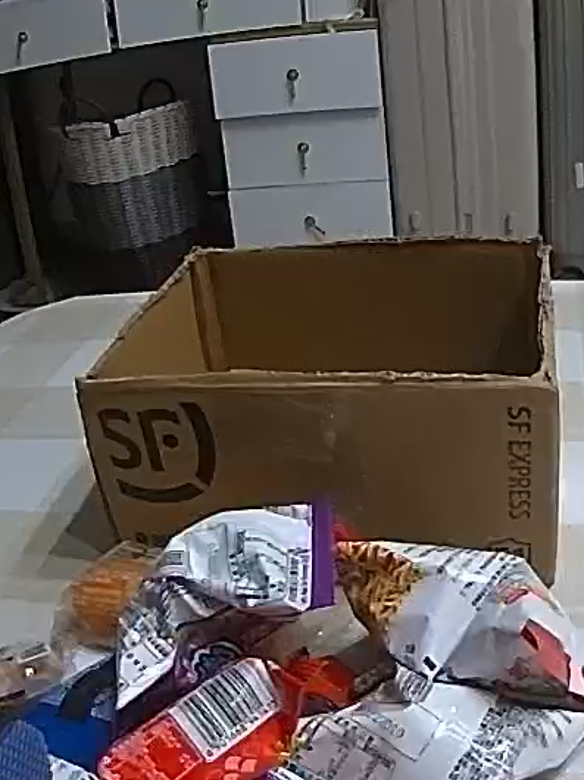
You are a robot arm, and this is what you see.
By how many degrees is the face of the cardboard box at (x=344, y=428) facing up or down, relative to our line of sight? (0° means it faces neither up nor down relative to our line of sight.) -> Down by 29°.
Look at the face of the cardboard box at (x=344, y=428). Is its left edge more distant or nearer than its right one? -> More distant.
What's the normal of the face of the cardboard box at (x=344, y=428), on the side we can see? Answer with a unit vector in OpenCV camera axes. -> [-0.29, 0.43, -0.86]
